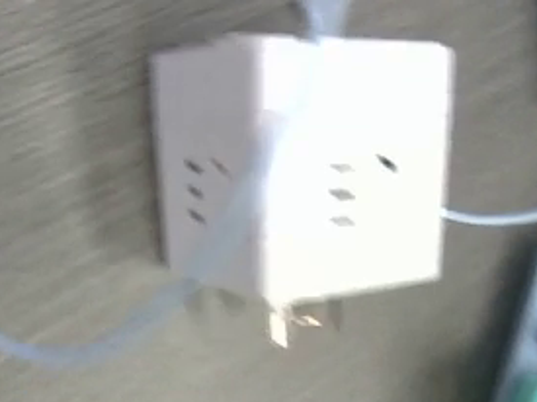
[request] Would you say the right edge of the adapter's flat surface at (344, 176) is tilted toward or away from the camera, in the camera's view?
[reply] away
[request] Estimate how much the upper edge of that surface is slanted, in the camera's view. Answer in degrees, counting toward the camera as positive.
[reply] 4
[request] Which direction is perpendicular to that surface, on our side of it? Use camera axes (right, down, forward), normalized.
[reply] x=0.54, y=0.07, z=-0.84
